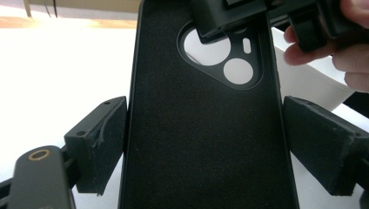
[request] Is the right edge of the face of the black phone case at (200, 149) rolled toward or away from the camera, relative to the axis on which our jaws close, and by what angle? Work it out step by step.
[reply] Normal (right, down, forward): x=0.00, y=-0.38, z=-0.93
Line between the fingertips: x=1.00, y=0.00, z=0.00
Result: 0 degrees.
